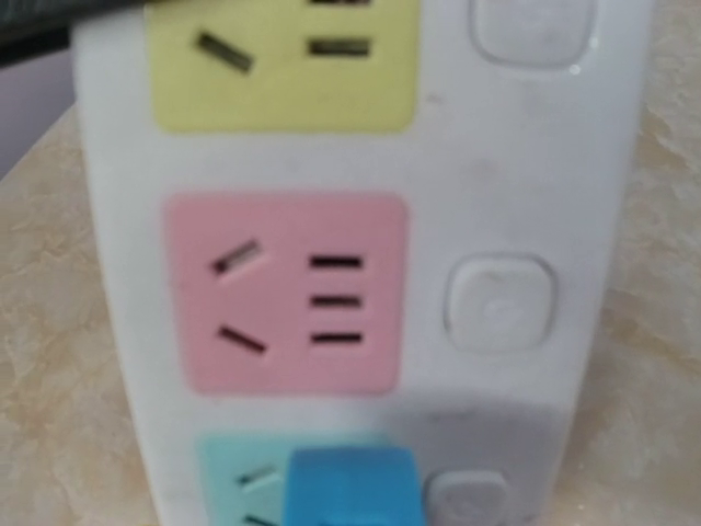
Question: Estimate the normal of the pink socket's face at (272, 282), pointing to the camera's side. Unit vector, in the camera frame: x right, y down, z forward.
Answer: x=0.02, y=0.39, z=-0.92

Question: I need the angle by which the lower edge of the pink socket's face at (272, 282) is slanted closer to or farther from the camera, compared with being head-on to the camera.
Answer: 25 degrees farther

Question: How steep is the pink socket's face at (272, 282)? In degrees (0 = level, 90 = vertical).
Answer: 55 degrees

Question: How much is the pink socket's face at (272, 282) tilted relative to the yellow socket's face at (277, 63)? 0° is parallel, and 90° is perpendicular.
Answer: 1 degree

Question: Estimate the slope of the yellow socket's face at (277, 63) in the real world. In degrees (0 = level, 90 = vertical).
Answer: 56 degrees

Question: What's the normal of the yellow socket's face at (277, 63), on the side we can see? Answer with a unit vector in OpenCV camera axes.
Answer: x=0.03, y=0.42, z=-0.91

